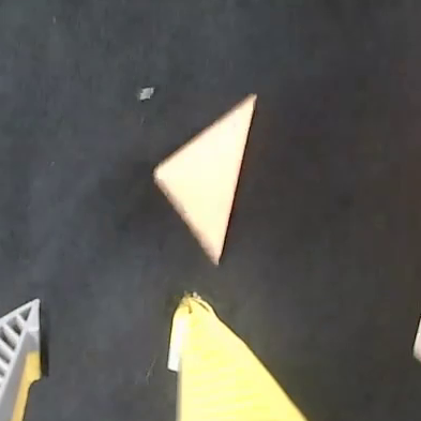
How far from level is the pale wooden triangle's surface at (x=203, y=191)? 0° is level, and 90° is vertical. 7°
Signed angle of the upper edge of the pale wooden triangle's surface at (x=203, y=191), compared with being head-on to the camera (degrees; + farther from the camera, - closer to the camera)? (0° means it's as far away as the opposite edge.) -15
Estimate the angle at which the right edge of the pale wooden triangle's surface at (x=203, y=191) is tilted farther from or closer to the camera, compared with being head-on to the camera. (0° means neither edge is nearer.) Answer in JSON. {"direction": "farther", "degrees": 8}
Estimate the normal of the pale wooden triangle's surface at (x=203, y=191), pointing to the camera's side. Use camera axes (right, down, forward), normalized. x=0.14, y=0.30, z=-0.94
